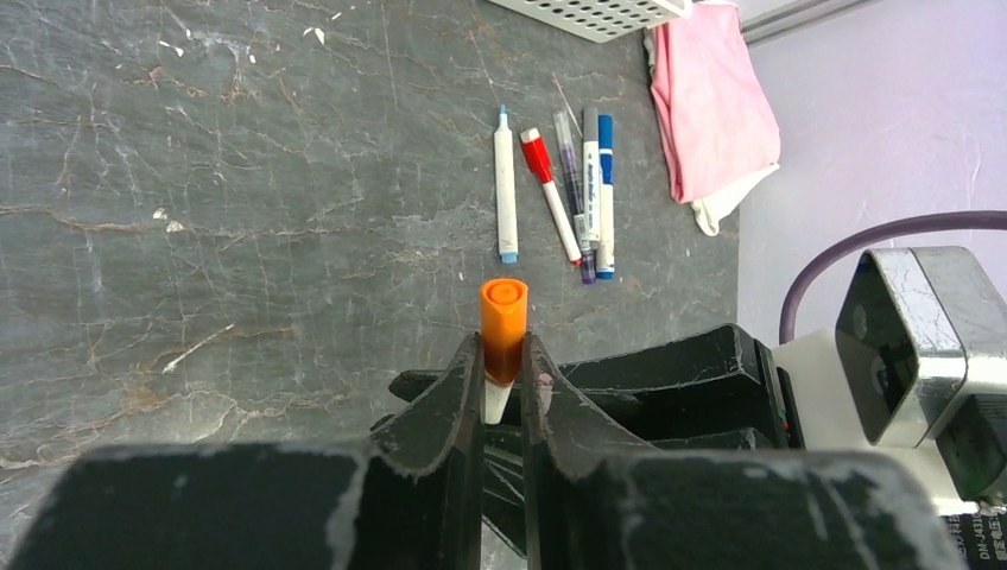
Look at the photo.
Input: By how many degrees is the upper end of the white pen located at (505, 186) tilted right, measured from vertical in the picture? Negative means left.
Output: -3
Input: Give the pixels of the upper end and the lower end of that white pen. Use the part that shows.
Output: (501, 105) and (509, 263)
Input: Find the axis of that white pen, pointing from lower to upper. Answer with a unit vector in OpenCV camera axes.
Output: (-0.05, -1.00, 0.04)
